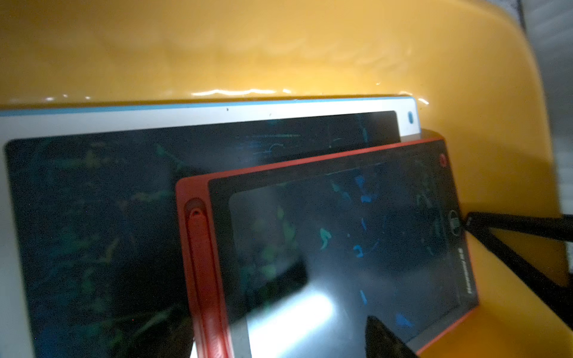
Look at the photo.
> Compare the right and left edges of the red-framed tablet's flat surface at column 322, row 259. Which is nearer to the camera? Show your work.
Normal (right, down, forward): (0.40, -0.02, -0.91)
Result: Left.
